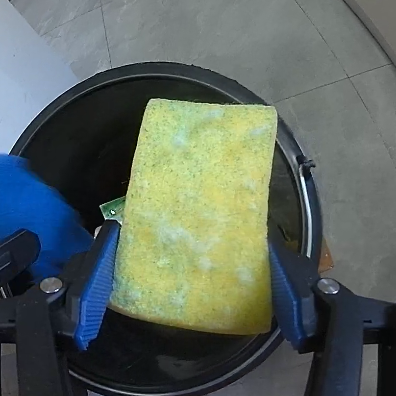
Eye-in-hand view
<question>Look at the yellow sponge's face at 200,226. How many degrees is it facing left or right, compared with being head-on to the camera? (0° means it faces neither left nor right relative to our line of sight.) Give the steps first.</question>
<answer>Normal (right, down, forward): (-0.09, -0.23, -0.97)
Result: 5° left</answer>
